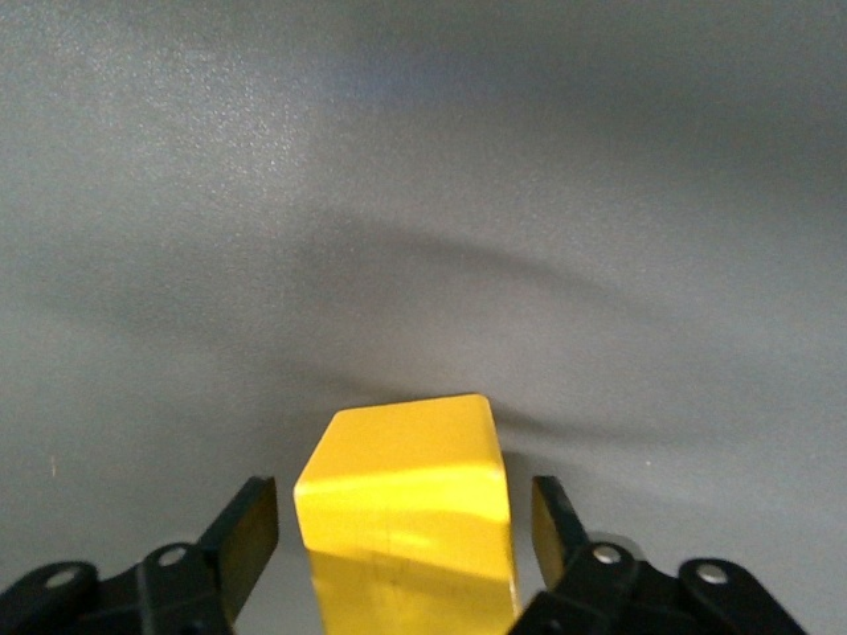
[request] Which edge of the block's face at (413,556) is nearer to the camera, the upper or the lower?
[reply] The upper edge
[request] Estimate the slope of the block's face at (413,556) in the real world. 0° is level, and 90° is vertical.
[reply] 2 degrees
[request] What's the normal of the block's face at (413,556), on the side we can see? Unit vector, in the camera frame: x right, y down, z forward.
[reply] (0.00, 0.16, -0.99)
